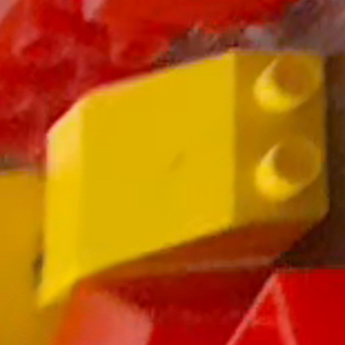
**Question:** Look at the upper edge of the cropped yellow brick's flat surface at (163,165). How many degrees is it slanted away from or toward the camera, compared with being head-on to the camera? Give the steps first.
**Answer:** Normal (right, down, forward): (-0.38, -0.32, -0.87)
Result: Away by 20°

